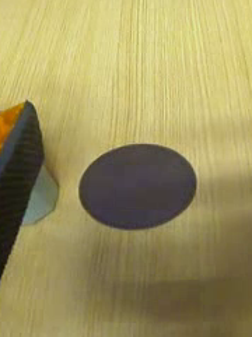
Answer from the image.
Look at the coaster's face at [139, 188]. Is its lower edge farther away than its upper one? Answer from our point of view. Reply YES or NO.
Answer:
NO
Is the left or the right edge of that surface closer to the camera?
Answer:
right
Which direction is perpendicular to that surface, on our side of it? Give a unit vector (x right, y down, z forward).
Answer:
x=-0.24, y=-0.46, z=-0.85
